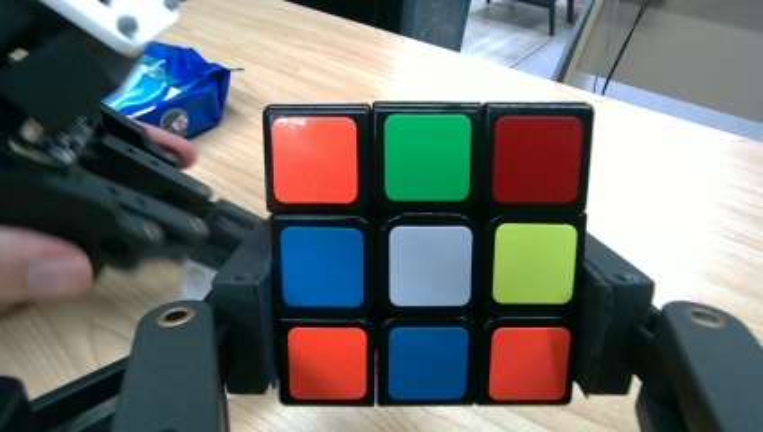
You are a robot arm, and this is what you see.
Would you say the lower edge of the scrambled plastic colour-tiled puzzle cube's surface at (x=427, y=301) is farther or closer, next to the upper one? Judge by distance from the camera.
farther
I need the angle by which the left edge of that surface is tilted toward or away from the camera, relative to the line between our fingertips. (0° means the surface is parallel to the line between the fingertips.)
1 deg away
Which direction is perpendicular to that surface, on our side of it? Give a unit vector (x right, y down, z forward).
(-0.01, 0.16, -0.99)
